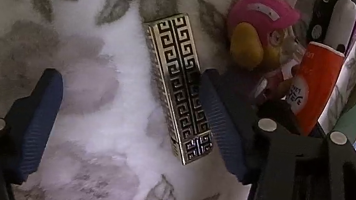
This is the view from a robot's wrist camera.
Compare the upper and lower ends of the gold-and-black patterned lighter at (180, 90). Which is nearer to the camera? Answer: upper
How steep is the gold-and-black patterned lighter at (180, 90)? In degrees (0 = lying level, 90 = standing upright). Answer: 1 deg
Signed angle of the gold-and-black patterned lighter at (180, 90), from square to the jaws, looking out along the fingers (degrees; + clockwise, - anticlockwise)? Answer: -14
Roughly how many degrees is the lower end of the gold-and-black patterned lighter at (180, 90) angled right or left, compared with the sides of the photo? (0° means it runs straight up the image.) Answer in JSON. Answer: {"direction": "right", "degrees": 12}
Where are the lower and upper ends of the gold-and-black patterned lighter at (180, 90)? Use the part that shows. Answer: (194, 163) and (164, 17)
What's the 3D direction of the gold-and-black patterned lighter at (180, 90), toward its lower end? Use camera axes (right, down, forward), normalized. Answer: (0.20, 0.92, 0.35)
